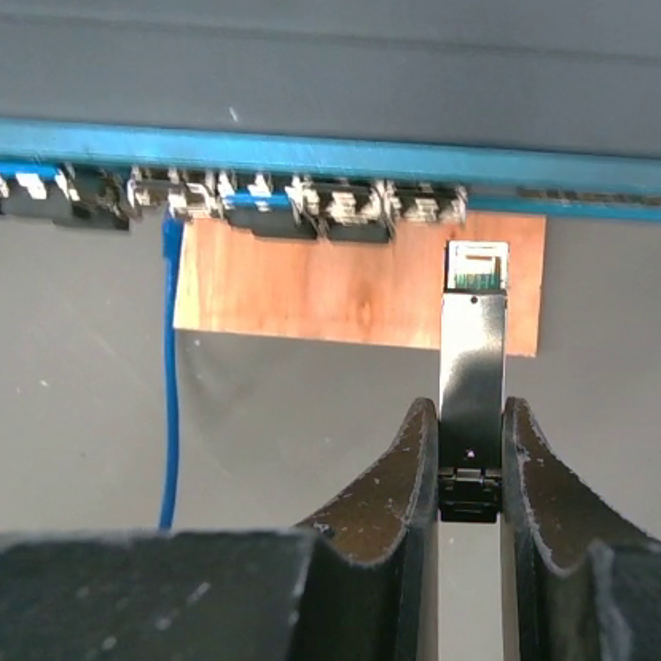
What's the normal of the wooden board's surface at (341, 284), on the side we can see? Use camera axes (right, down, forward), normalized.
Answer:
[-0.15, -0.03, -0.99]
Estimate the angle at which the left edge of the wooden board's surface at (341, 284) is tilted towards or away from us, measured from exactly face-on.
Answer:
Away from us by 8°
